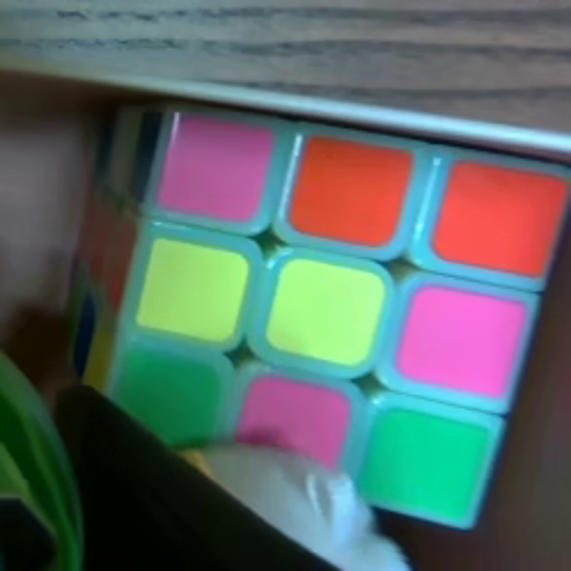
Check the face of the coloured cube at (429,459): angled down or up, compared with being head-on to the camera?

Down.

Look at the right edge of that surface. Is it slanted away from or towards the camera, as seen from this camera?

Away from the camera.

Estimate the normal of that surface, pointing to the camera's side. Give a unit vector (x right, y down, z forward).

(0.33, 0.24, -0.91)

